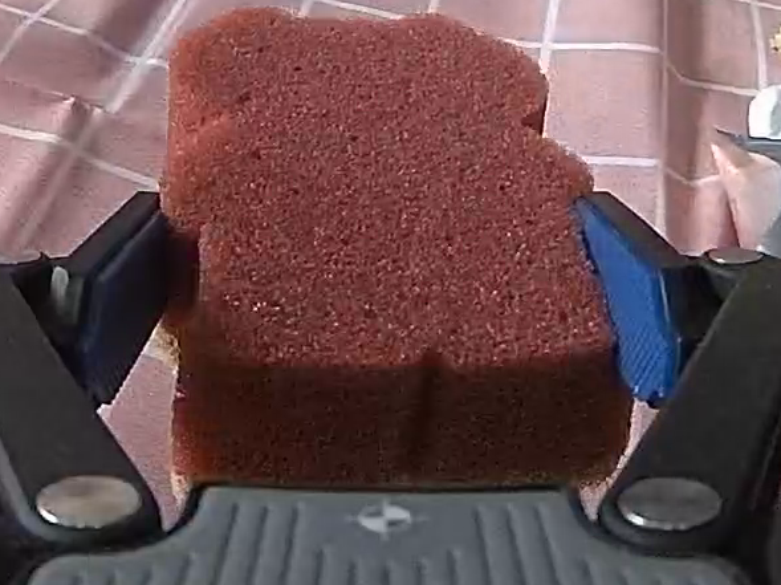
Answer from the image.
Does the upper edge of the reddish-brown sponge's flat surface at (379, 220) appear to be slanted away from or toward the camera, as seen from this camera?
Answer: Away.
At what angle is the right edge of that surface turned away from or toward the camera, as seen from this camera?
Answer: Away by 7°.
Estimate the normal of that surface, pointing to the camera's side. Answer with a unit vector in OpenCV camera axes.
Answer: x=0.08, y=-0.72, z=-0.69
